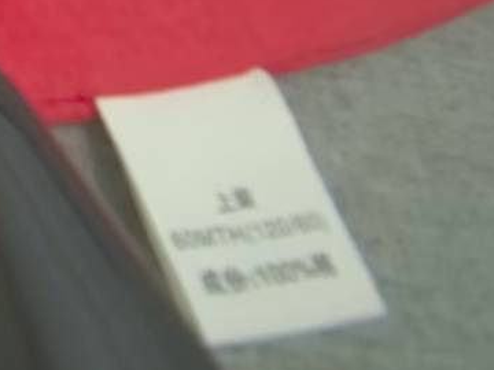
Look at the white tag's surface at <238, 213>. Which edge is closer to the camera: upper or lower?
the lower edge
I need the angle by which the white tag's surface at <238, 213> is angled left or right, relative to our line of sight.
right by 32°
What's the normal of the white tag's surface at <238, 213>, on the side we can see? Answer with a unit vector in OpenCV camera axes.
[0.51, -0.33, -0.79]
